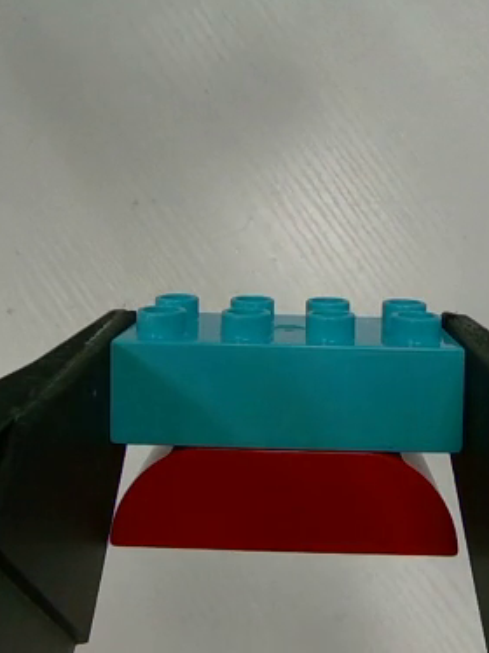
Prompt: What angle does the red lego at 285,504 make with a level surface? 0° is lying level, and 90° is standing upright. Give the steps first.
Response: Ends: right 455,511; left 115,496
Axis, left to right (right, down, forward): [1.00, 0.04, -0.07]
Up: [-0.03, -0.12, -0.99]
Result: 2°

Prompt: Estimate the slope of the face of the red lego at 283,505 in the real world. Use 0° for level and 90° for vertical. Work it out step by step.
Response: Normal (right, down, forward): [-0.08, 0.23, -0.97]
Up: [-0.03, -0.12, -0.99]
Result: 21°

